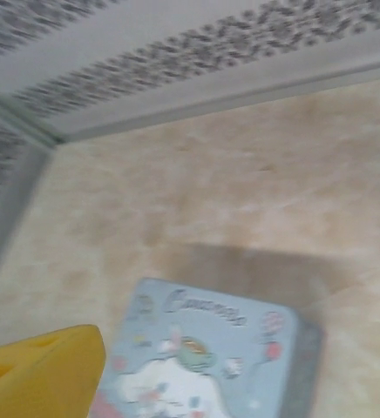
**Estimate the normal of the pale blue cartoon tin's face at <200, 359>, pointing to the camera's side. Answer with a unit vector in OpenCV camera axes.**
x=-0.60, y=-0.42, z=-0.68

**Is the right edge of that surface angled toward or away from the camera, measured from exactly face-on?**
Toward.

